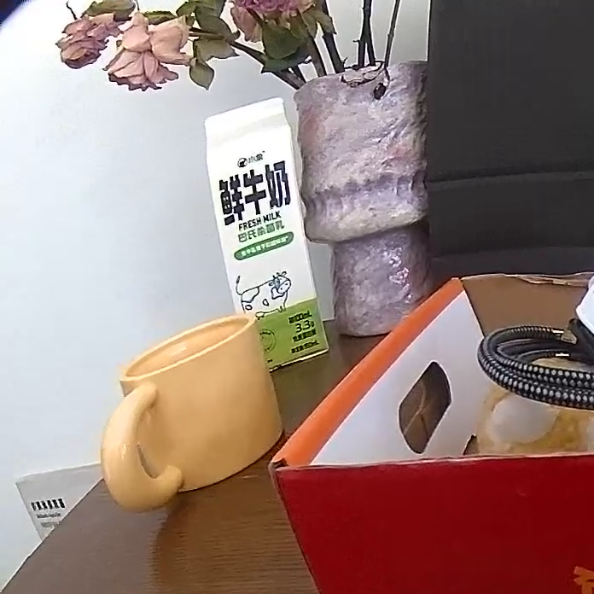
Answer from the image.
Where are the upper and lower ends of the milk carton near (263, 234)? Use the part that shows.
(243, 104) and (295, 363)

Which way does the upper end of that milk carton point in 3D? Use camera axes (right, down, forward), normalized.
[-0.28, -0.95, -0.14]

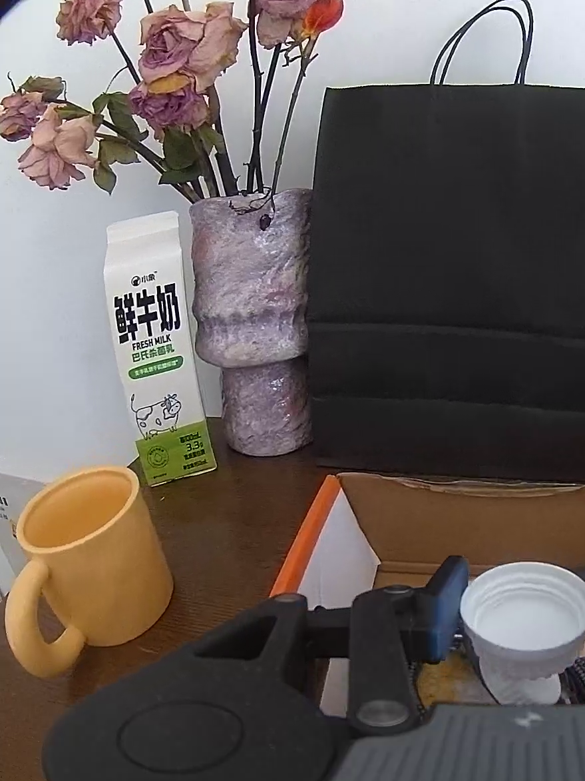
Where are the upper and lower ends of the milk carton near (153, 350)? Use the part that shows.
(140, 216) and (184, 480)

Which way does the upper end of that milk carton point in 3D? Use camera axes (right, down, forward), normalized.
[-0.15, -0.94, -0.30]

